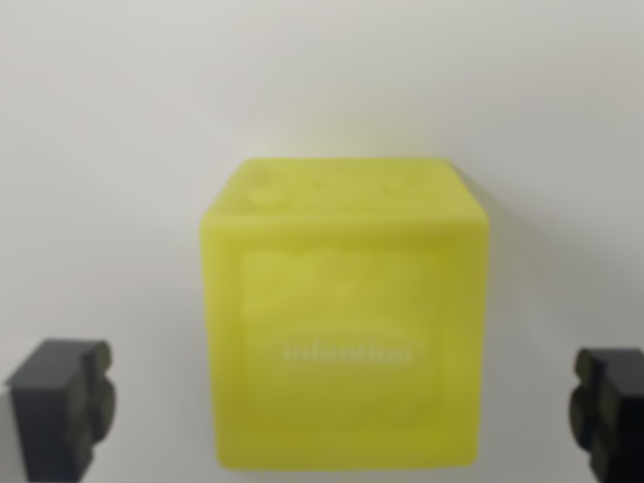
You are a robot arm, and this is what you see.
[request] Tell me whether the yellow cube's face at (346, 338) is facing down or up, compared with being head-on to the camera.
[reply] down
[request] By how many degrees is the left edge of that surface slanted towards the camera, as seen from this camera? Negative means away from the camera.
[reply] -2
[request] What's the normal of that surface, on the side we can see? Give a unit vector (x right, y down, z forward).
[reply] x=-0.07, y=0.32, z=-0.94
